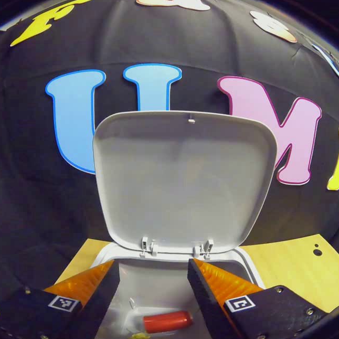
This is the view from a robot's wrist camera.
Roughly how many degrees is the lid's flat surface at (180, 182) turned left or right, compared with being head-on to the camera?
right by 5 degrees
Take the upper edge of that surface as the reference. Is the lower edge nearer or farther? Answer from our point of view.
farther
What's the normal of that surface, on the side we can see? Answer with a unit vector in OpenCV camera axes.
[0.02, 0.37, -0.93]
